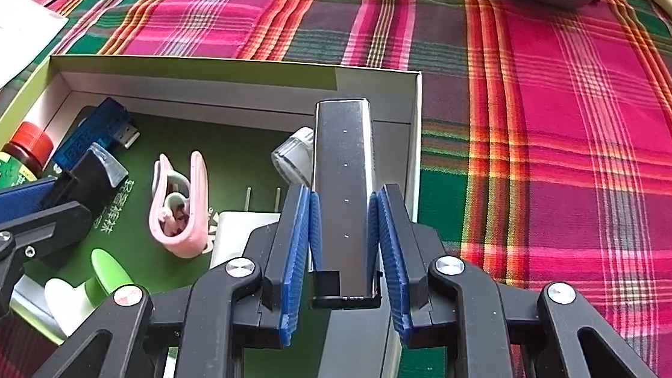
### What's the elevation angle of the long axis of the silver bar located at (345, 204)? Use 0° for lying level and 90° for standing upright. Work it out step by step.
Ends: upper (342, 99); lower (349, 308)
Axis, lower to upper (right, down, forward): [-0.02, -0.89, 0.45]
Up: [-0.07, -0.49, -0.87]
Result: 2°

